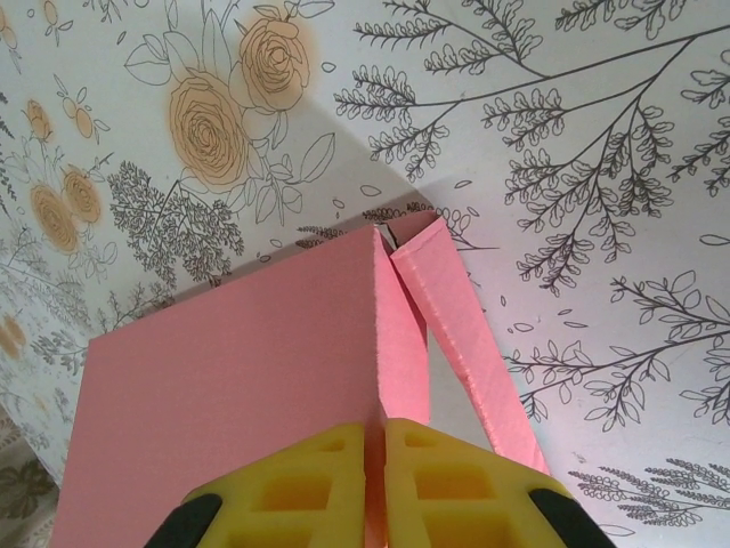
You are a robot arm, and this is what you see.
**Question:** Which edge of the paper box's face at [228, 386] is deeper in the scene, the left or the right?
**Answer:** The left edge.

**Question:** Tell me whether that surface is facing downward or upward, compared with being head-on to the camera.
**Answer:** Upward.

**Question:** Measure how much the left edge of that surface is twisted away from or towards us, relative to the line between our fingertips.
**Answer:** Away from us by 38°.

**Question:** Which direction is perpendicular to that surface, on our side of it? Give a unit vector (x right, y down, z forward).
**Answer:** [-0.62, -0.33, -0.71]

